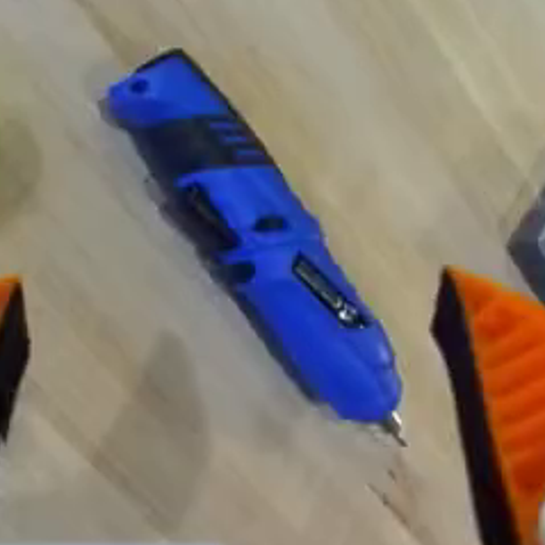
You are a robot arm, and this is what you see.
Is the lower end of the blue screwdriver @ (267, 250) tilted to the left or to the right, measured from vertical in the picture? Right.
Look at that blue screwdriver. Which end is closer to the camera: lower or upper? Upper.
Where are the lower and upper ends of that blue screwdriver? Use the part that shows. (401, 441) and (137, 65)
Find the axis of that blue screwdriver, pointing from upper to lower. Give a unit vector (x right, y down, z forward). [0.55, 0.79, 0.28]
